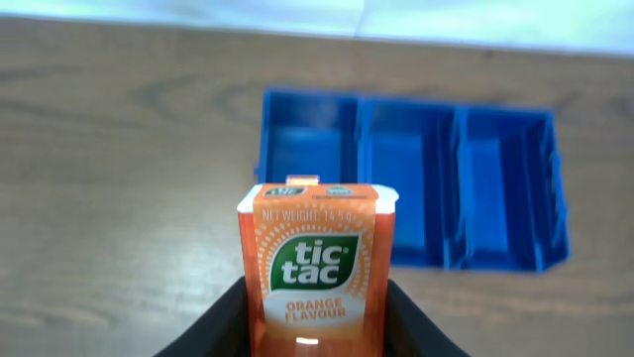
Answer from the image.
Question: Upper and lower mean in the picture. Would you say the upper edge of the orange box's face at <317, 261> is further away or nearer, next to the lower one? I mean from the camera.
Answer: nearer

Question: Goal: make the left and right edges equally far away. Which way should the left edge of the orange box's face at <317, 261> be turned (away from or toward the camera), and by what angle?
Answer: 0°

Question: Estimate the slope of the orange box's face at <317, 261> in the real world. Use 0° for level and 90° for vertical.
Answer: 26°

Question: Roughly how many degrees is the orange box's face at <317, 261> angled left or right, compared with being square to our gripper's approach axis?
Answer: right by 3°

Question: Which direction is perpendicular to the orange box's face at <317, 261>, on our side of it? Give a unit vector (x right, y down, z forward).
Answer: [0.01, 0.24, -0.97]

